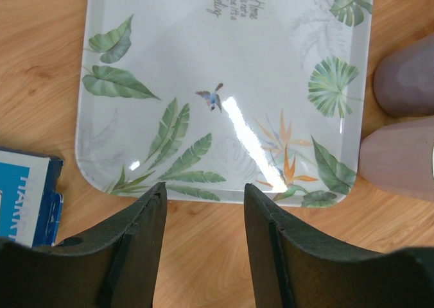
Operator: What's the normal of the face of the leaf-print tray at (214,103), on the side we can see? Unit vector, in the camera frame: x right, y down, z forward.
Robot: x=0.22, y=0.02, z=-0.97
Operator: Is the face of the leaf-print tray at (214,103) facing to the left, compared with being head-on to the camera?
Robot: No.
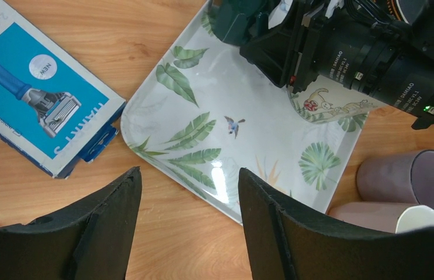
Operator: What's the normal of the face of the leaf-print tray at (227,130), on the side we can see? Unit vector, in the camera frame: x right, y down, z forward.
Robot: x=0.34, y=-0.15, z=-0.93
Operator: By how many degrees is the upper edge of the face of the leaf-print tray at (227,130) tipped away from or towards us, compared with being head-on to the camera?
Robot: Away from us by 11 degrees.
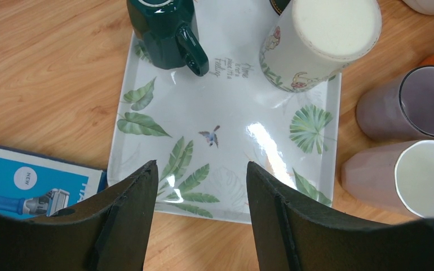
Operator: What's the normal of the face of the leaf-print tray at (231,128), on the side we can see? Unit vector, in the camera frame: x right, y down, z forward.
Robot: x=0.11, y=-0.12, z=-0.99
